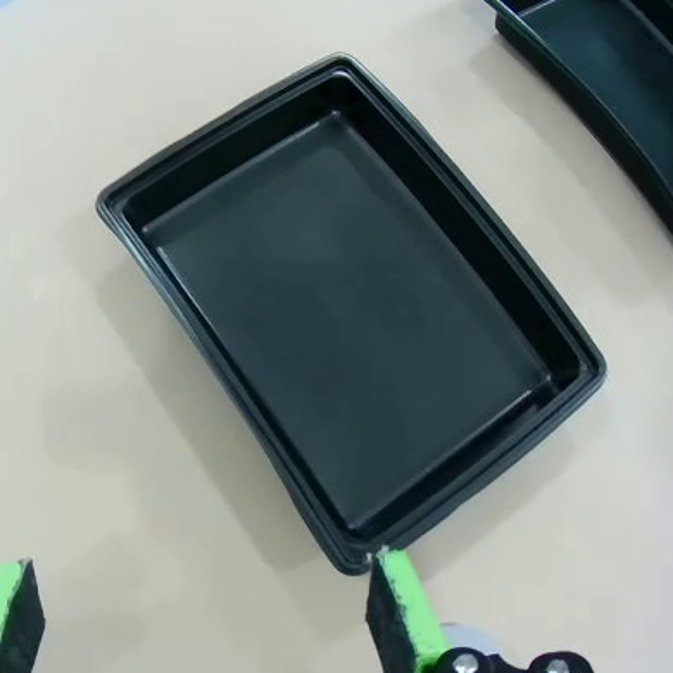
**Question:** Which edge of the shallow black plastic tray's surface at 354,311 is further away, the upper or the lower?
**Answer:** Upper

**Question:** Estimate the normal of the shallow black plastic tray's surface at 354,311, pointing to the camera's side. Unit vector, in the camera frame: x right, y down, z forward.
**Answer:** (0.10, -0.24, -0.97)

